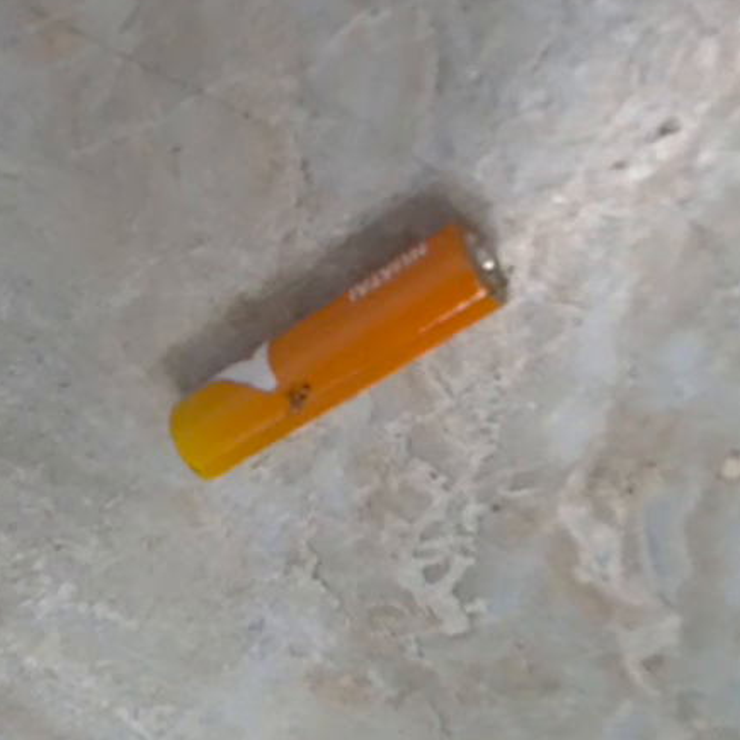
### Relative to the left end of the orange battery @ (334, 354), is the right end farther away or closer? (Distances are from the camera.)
Closer.

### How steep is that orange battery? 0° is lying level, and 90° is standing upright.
2 deg.

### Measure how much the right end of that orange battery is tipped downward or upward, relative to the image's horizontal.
Up by 32 deg.

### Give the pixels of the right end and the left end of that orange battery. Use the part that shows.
(492, 255) and (179, 452)

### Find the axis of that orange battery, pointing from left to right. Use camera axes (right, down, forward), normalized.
x=0.81, y=-0.47, z=-0.37

